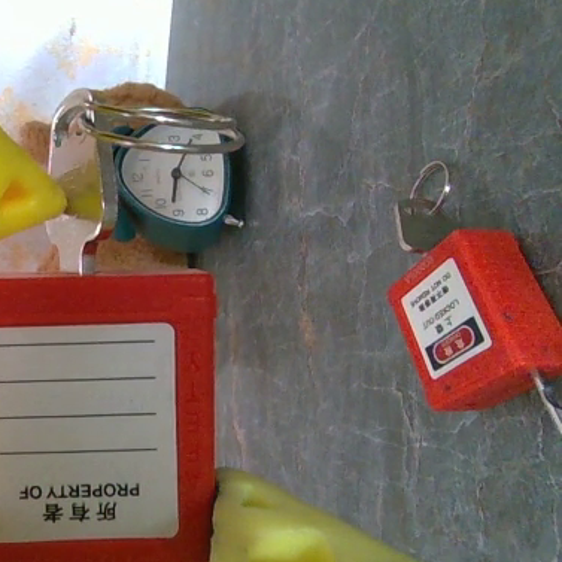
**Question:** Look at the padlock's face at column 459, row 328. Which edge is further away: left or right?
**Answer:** the left edge

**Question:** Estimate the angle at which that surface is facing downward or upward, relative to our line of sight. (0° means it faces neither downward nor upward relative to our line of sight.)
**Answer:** downward by 2°

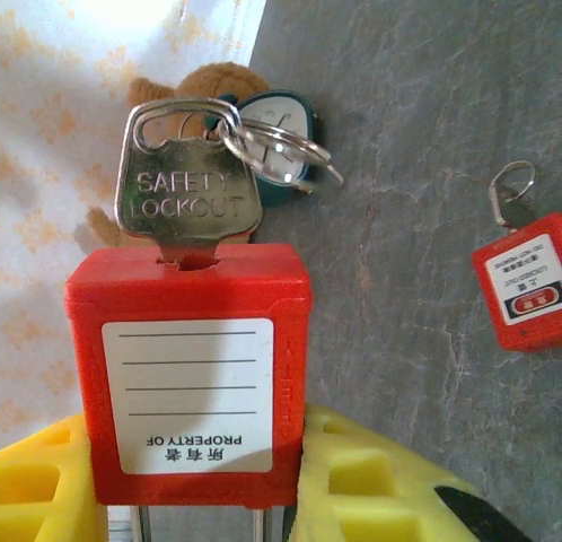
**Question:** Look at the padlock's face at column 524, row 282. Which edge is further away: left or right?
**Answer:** the left edge

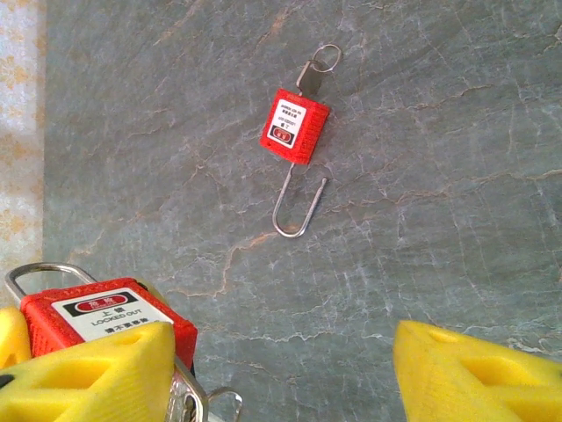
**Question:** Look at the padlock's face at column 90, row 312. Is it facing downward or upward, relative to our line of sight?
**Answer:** upward

